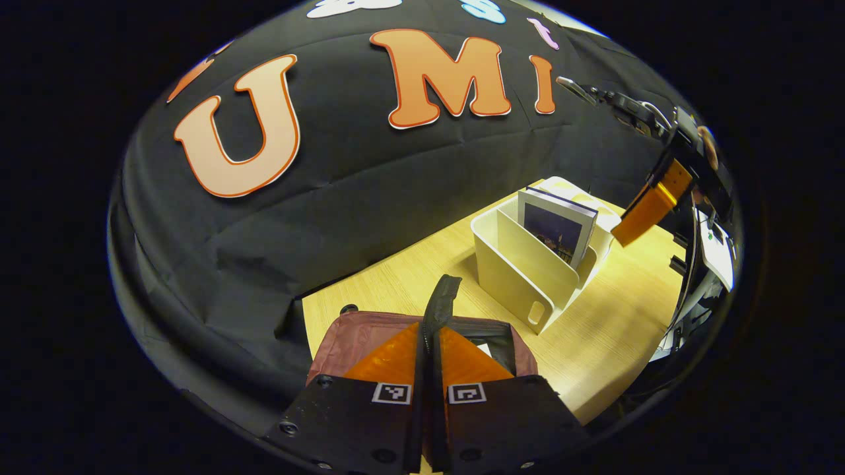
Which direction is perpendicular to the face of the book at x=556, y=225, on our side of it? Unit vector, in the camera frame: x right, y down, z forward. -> (-0.79, 0.54, -0.27)
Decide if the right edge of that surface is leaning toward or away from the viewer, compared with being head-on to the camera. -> Toward.
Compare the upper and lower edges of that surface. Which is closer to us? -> Upper.
